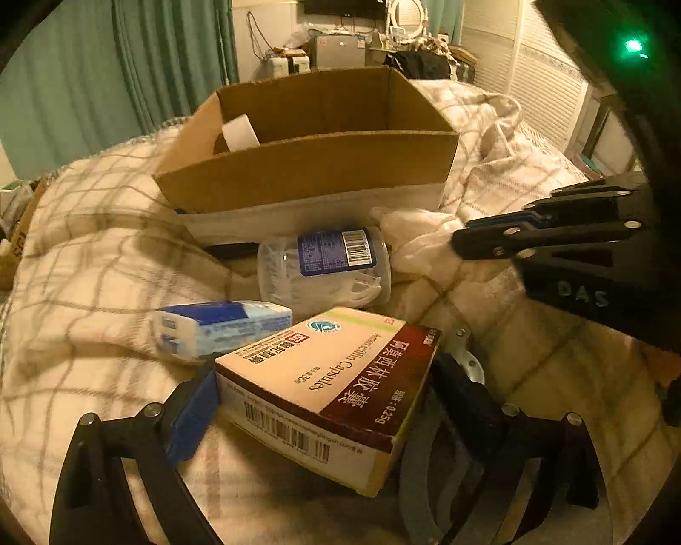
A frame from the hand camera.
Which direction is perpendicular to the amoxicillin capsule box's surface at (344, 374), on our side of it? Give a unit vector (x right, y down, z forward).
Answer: (0.06, -0.98, -0.21)
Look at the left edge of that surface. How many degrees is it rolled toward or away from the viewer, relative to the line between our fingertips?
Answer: Toward by 3°.
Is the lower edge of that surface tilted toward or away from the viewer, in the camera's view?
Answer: Toward.
